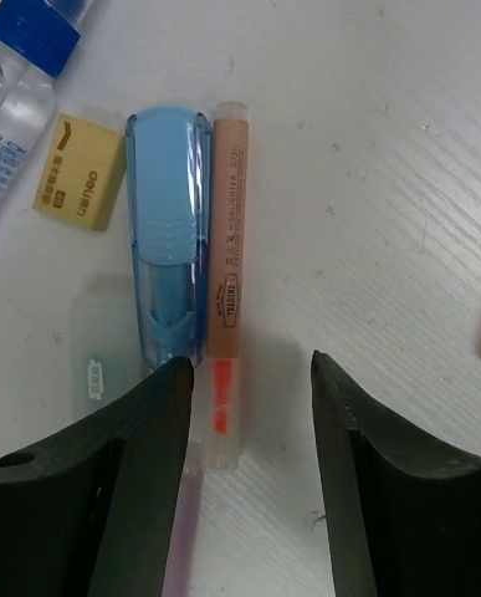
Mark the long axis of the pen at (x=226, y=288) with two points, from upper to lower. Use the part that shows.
(x=232, y=102) and (x=221, y=470)
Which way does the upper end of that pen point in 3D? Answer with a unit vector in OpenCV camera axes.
[0.03, -0.99, -0.10]
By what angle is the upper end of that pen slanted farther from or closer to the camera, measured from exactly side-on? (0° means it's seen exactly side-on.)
5 deg closer
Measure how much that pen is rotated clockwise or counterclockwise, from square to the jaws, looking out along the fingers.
4 deg CW
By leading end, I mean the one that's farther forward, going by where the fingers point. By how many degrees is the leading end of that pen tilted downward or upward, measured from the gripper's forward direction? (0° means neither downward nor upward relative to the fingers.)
46 deg up
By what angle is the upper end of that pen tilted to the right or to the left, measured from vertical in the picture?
2 deg right
